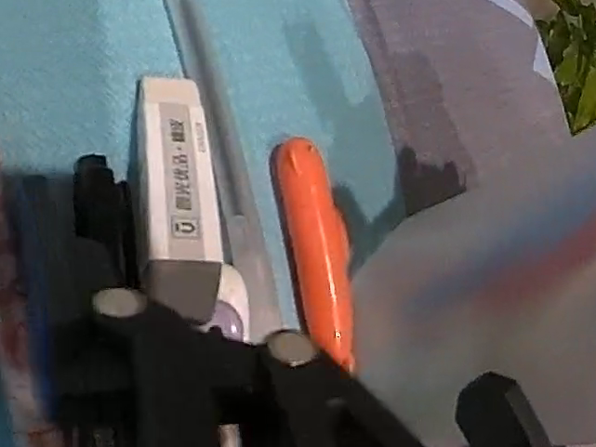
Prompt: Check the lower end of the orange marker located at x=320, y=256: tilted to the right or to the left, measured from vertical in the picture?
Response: right

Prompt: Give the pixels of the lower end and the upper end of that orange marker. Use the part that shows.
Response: x=338, y=375 and x=293, y=138

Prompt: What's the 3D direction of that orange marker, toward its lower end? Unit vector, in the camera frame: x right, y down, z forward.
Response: [0.25, 0.97, -0.01]

